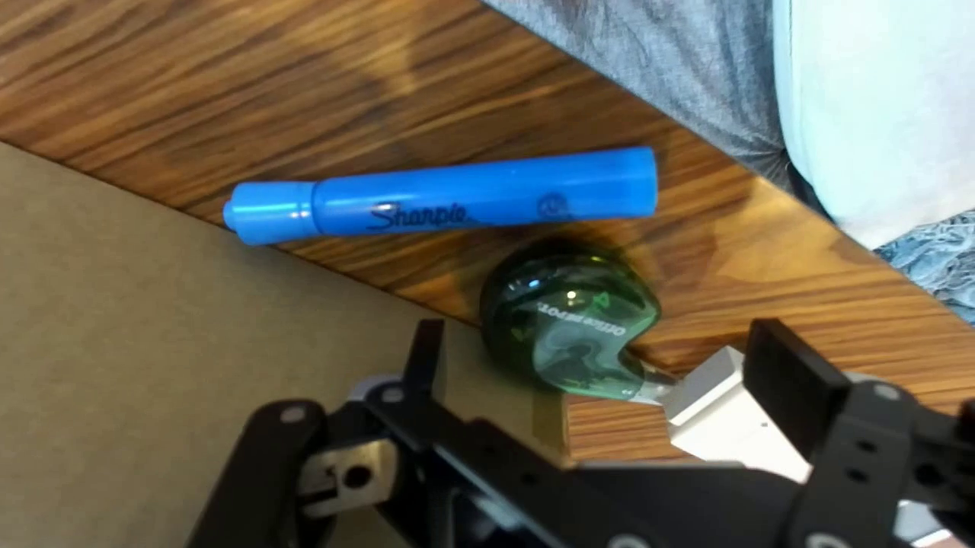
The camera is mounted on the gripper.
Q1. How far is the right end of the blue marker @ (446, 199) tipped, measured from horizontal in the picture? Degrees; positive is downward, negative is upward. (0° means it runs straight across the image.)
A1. -5

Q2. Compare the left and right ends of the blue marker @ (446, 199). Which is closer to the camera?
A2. Right

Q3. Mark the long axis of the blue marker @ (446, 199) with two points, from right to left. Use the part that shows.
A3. (657, 180) and (223, 219)

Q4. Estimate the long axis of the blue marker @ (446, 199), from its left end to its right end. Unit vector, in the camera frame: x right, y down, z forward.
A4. [0.99, -0.07, -0.13]

